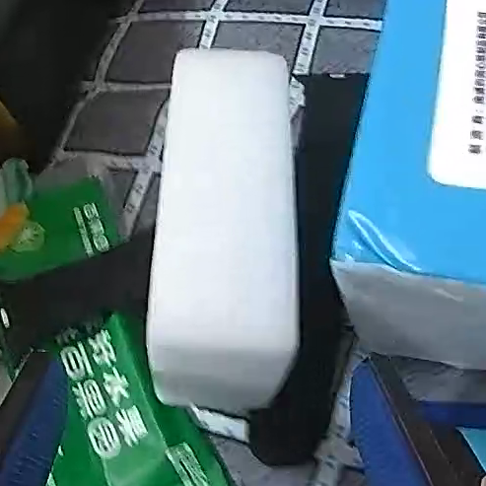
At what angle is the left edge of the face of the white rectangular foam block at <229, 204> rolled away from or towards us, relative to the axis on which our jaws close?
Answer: 3 deg away from us
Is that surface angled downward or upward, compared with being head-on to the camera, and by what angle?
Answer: 29 deg upward
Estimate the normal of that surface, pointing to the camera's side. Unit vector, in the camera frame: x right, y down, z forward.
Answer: x=0.01, y=-0.43, z=-0.90
